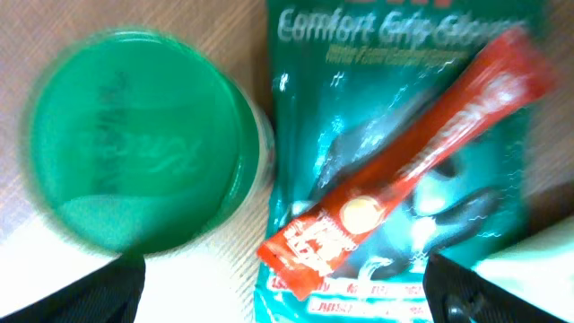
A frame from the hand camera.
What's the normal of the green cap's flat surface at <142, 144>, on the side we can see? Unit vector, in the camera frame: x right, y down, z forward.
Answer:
(-0.03, 0.01, -1.00)
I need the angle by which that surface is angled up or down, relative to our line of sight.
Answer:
Up by 3 deg
